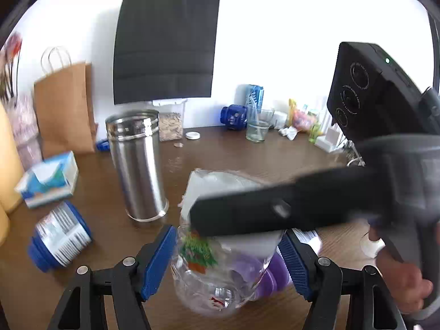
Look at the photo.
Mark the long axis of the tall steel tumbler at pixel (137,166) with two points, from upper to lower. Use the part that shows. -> (130,110) and (151,221)
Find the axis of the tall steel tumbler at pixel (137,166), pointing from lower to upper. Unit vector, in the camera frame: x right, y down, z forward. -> [0.06, -0.88, -0.47]
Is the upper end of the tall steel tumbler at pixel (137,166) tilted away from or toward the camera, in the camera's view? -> toward the camera
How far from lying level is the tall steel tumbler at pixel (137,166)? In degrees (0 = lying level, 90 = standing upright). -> 87 deg
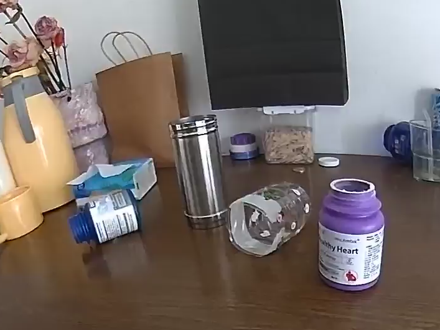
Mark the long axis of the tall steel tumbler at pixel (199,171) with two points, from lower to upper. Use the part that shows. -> (207,228) and (191,116)
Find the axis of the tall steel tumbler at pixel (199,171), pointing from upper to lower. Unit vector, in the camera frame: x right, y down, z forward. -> [0.12, 0.97, 0.21]
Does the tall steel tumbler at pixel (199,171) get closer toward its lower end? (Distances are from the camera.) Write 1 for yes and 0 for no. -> 0
